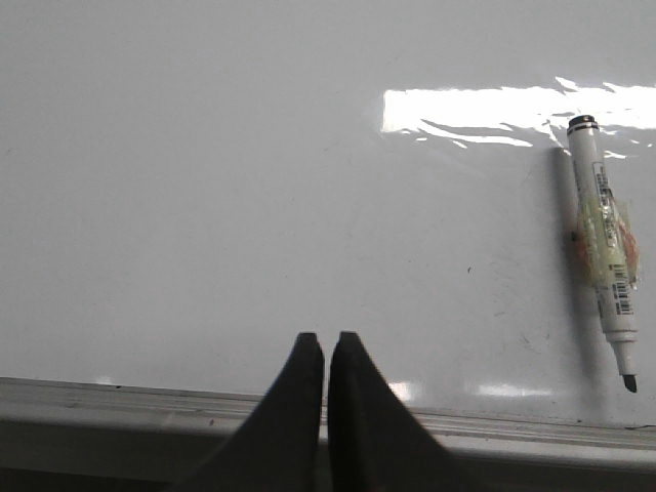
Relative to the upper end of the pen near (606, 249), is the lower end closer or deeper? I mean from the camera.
Closer
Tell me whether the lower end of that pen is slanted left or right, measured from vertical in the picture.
Right
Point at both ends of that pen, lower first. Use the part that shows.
(632, 392) and (582, 115)
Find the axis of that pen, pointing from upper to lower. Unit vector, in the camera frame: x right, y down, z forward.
[0.01, 0.97, -0.26]
